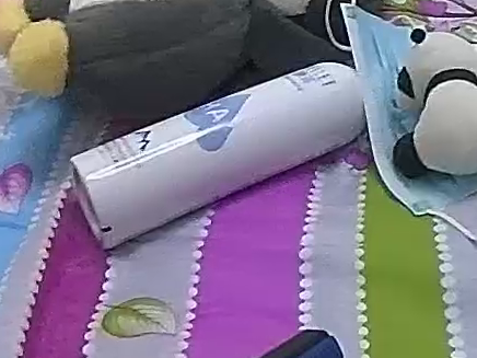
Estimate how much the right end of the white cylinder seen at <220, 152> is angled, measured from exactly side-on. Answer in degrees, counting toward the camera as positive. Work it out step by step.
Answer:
Ends: right <362, 93>; left <81, 214>
Axis, left to right (right, down, forward): (0.86, -0.38, 0.34)
Result: -20
